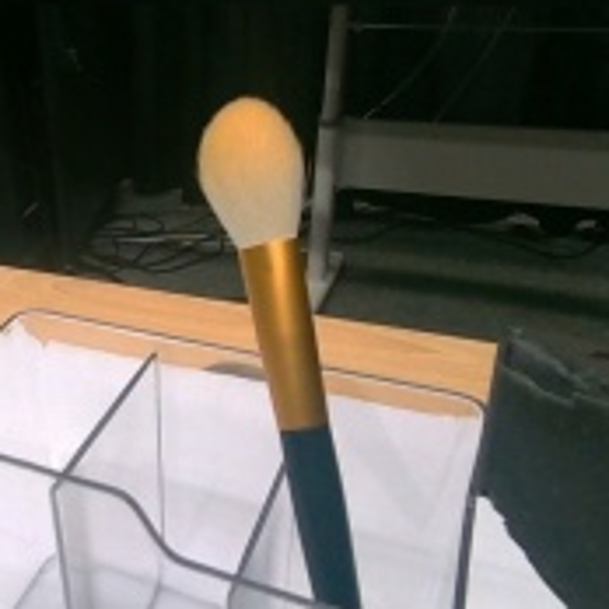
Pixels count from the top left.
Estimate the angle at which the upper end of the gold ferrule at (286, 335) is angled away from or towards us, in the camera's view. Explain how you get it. Ends: upper (265, 245); lower (306, 428)
Axis, lower to upper (right, down, forward): (-0.22, -0.97, 0.06)
Result: 1 degree away
